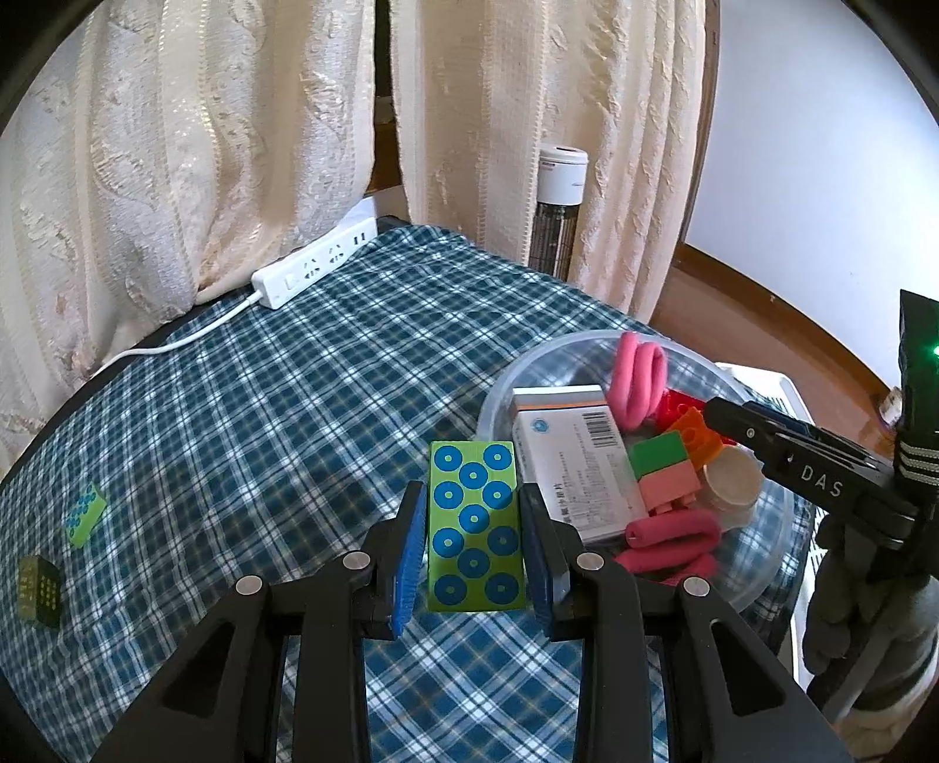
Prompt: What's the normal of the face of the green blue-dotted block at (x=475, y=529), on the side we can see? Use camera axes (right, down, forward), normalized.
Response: (0.03, -0.55, -0.83)

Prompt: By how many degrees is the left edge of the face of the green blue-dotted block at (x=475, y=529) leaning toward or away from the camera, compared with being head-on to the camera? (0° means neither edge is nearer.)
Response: 3 degrees toward the camera.

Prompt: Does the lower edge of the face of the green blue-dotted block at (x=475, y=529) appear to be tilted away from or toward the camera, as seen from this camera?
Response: Toward the camera.

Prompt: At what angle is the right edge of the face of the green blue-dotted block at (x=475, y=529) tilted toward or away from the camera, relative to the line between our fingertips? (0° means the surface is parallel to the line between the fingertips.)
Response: 1 degree away from the camera.

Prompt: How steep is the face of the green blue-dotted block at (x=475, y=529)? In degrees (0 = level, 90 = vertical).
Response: 11 degrees.

